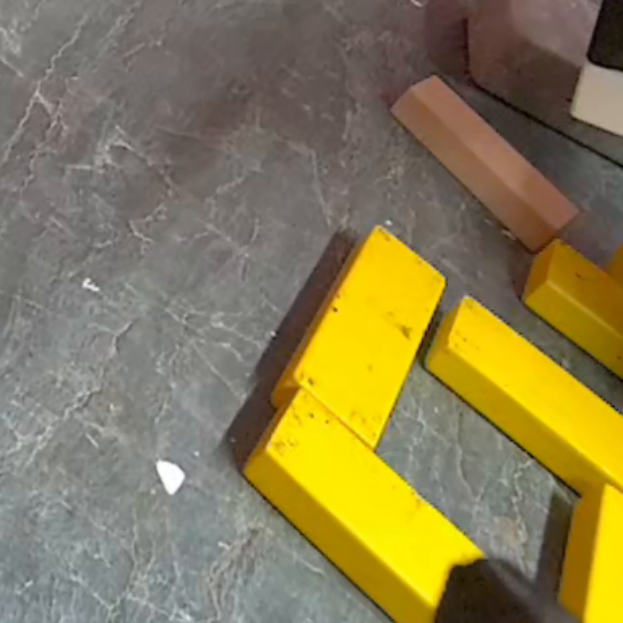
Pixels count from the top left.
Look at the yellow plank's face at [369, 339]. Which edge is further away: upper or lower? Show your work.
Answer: Normal (right, down, forward): (0.55, -0.55, -0.63)
Result: upper
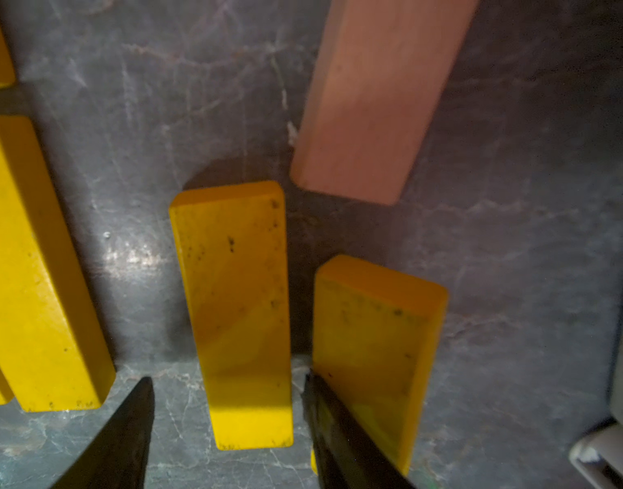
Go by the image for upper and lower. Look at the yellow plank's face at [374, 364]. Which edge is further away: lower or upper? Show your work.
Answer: Normal (right, down, forward): (-0.54, 0.30, -0.78)
Result: lower
